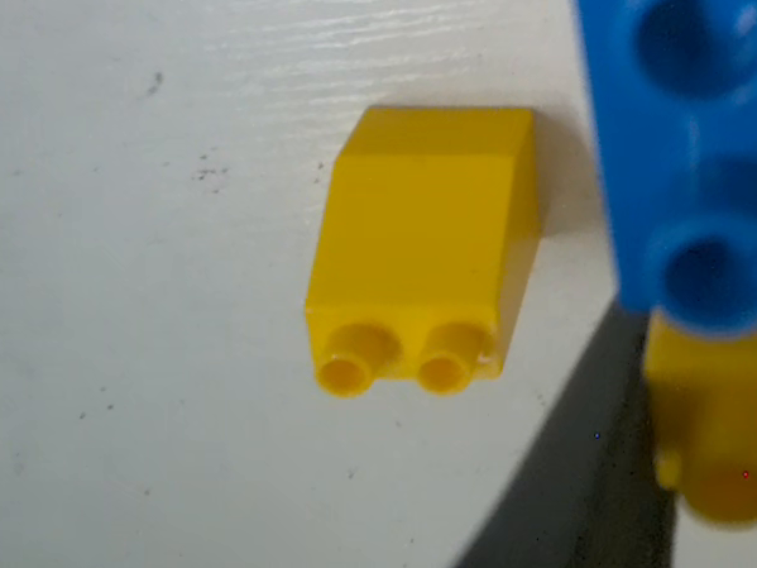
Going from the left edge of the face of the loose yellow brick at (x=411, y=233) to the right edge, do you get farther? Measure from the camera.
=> no
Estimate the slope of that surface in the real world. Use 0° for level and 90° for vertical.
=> 54 deg
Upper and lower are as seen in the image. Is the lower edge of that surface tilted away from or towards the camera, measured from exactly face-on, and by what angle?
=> towards by 10 deg
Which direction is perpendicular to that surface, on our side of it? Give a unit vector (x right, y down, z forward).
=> [-0.29, -0.12, -0.95]
